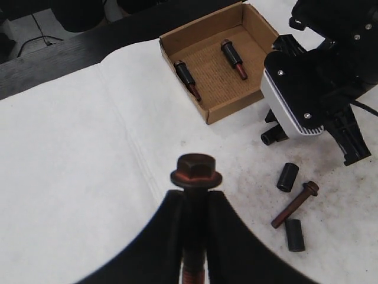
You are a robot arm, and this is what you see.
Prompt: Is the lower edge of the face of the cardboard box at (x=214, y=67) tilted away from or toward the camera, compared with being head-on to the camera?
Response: toward

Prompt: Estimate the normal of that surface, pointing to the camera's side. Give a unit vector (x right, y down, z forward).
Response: x=-0.02, y=-0.40, z=-0.91

